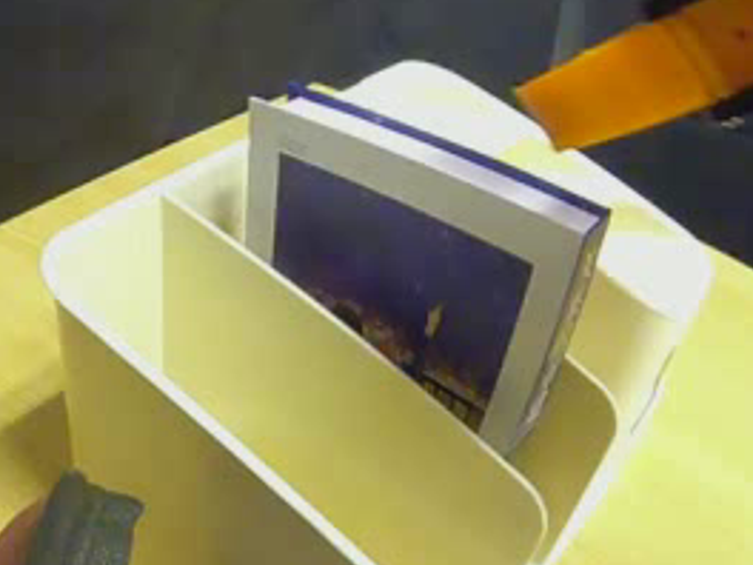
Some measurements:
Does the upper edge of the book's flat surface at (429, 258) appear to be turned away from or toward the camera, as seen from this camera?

Toward

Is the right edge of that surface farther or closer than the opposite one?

Closer

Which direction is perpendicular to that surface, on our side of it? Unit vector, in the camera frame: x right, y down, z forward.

[-0.55, 0.40, -0.73]

